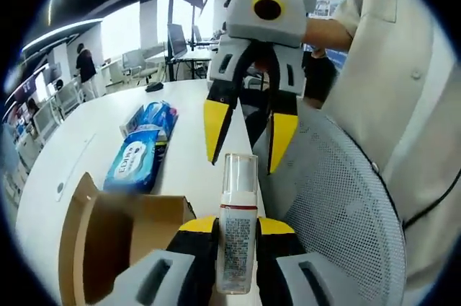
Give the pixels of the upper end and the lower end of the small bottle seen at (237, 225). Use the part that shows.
(241, 154) and (233, 294)
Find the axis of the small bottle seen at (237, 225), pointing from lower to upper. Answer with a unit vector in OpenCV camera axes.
[0.07, -0.95, 0.32]
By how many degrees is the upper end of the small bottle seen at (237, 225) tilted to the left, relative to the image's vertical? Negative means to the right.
-3
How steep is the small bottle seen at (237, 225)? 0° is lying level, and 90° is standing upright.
26 degrees
